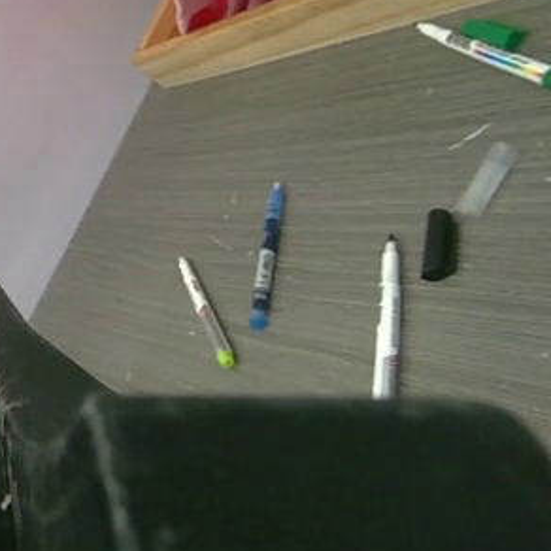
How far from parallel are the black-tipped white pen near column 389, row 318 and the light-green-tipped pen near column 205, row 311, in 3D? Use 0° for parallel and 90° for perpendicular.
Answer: 34 deg
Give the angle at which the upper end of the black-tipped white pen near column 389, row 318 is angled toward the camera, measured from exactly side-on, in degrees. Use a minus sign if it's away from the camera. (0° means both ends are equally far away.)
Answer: -30
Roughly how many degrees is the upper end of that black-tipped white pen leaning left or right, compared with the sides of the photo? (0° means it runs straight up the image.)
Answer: right by 3 deg
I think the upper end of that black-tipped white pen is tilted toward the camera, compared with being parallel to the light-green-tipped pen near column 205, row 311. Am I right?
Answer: yes
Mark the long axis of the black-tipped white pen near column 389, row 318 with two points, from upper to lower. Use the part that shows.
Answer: column 393, row 236 and column 385, row 400
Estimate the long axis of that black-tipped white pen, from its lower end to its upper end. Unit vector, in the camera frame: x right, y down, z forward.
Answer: (0.13, -0.84, 0.53)
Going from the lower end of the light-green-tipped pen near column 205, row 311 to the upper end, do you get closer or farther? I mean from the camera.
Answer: farther
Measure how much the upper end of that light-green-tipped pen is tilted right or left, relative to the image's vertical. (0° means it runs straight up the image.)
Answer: left by 25 deg
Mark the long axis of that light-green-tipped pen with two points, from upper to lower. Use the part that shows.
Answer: column 180, row 256 and column 232, row 369
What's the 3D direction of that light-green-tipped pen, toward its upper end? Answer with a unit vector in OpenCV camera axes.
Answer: (-0.32, -0.55, 0.77)
